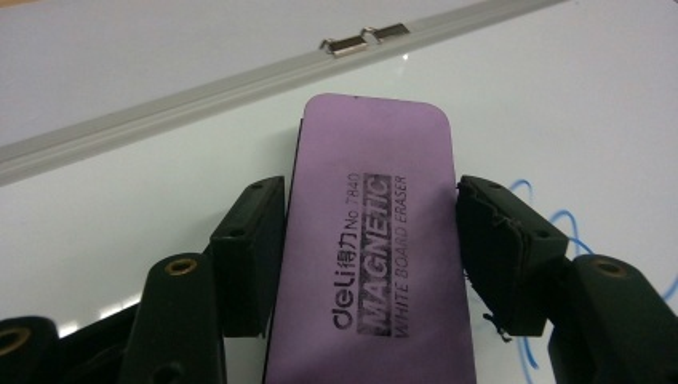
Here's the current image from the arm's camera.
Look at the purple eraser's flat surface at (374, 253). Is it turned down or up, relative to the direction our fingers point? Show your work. Normal (right, down, forward): [0.05, -0.37, -0.93]
Fingers: [0.00, -0.30, 0.95]
Result: up
